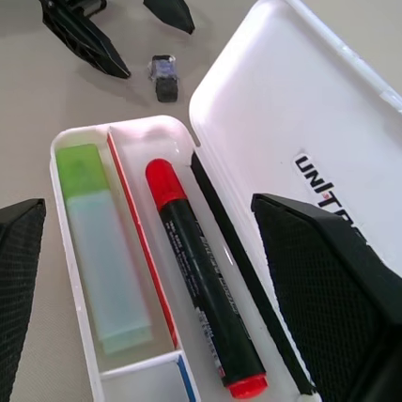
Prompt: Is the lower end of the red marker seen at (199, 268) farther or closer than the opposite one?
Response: closer

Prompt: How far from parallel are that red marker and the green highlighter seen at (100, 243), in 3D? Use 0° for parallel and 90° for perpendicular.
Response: 5°

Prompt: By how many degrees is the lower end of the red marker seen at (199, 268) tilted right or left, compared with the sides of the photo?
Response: 23° right

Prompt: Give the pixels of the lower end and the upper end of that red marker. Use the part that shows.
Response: (254, 396) and (153, 160)

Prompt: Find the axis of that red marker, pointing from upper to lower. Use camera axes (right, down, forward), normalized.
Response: (0.38, 0.81, -0.45)

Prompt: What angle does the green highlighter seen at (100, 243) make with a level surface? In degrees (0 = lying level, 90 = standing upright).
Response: 3°

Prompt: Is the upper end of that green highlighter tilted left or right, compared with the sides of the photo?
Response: left

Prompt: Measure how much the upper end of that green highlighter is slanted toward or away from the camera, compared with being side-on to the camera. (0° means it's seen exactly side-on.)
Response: 23° away

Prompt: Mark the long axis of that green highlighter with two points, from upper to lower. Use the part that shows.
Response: (72, 146) and (130, 347)

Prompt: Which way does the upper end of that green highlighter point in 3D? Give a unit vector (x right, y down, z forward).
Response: (-0.38, -0.84, 0.38)

